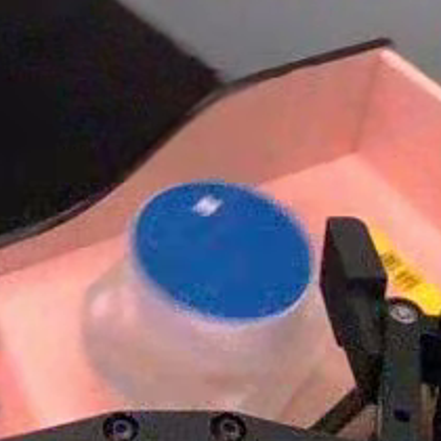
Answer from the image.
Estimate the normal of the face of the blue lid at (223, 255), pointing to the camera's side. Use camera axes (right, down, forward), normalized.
[0.10, -0.71, -0.70]
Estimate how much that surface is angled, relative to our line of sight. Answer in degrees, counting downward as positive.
-43
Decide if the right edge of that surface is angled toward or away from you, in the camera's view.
away
